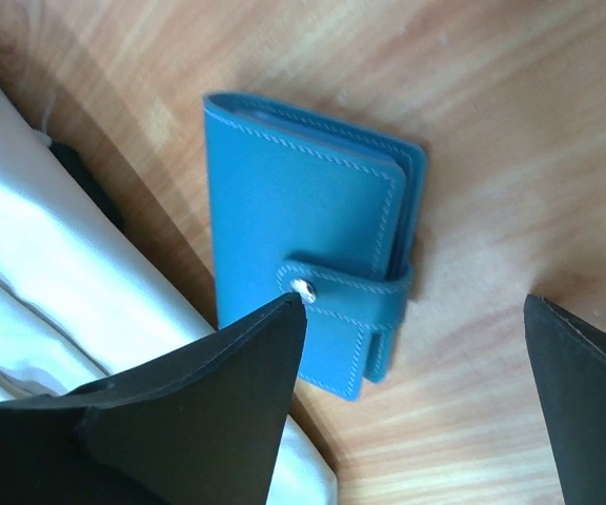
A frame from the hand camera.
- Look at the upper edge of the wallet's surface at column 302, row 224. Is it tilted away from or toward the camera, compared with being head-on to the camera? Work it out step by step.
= Normal (right, down, forward): [-0.55, 0.44, -0.71]
Result: toward
